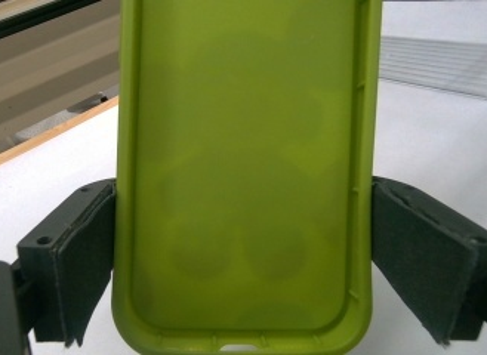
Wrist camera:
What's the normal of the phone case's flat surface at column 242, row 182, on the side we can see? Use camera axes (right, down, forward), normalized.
(0.10, -0.04, -0.99)
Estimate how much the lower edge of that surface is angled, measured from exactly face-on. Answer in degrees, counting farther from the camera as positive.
-1
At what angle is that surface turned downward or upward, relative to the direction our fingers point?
up by 20°
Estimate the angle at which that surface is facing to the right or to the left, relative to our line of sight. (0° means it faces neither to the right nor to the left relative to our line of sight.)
right by 6°
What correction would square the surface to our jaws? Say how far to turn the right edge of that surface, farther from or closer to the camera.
0°
